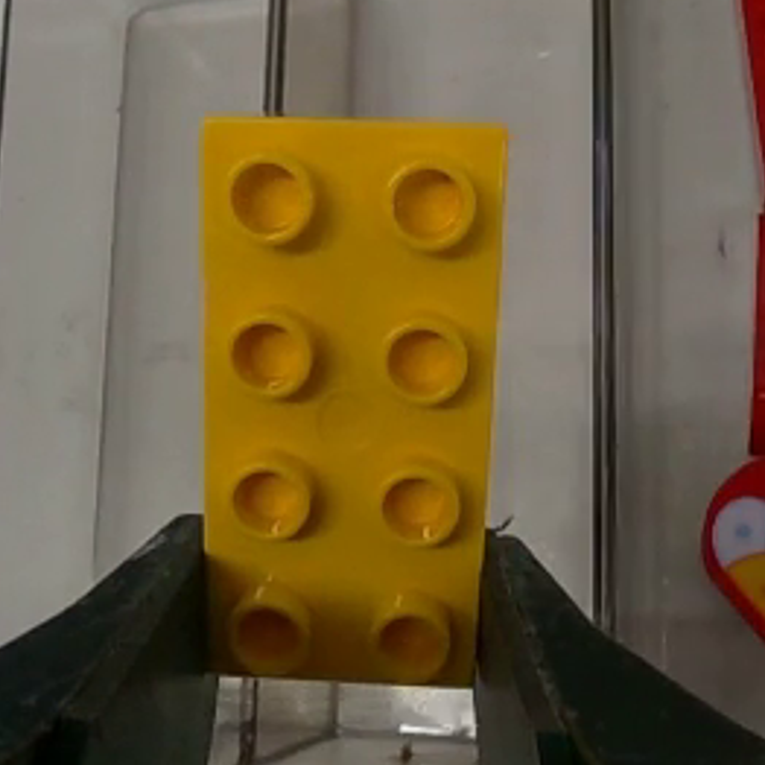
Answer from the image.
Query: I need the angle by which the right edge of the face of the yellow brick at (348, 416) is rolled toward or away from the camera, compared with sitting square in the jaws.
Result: 0 degrees.
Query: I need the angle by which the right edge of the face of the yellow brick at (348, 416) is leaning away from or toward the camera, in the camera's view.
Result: 3 degrees toward the camera.
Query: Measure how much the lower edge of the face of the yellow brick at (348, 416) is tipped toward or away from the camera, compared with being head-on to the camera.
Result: 12 degrees away from the camera.
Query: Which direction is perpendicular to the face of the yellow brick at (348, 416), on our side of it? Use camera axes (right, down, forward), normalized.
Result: [-0.02, 0.18, -0.98]
